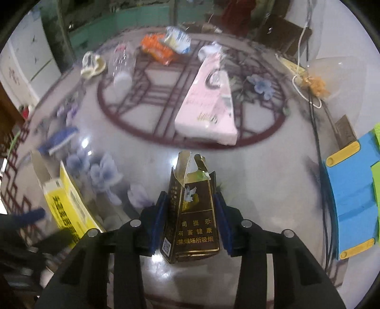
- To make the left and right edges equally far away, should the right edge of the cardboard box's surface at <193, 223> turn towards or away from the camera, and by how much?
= turn it 3° away from the camera
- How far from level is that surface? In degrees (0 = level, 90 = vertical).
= 10°
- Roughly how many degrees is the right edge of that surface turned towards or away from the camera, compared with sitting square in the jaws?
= 5° towards
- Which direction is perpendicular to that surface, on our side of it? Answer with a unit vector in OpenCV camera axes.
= x=-0.09, y=-0.36, z=-0.93
